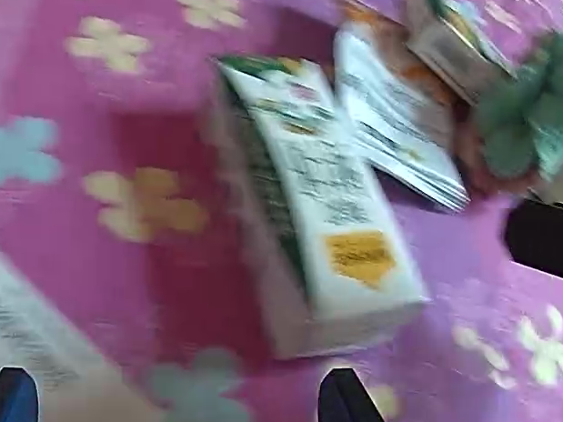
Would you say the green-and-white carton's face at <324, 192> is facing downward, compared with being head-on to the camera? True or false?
false
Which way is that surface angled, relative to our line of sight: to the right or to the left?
right
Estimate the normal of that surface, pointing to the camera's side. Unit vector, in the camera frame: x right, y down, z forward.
[0.39, -0.57, -0.73]
